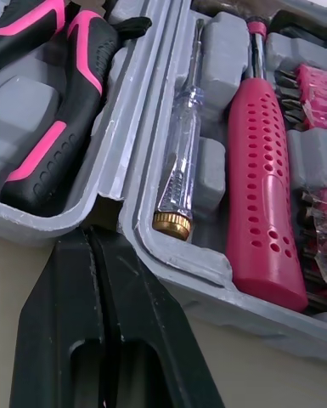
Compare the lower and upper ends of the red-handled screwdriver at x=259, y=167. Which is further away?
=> The upper end
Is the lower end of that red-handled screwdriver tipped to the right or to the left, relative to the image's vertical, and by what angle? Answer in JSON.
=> {"direction": "right", "degrees": 3}
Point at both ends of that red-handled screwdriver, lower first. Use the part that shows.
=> x=267, y=308 and x=250, y=20
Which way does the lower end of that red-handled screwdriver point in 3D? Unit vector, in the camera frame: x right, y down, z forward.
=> [-0.11, 0.78, -0.61]
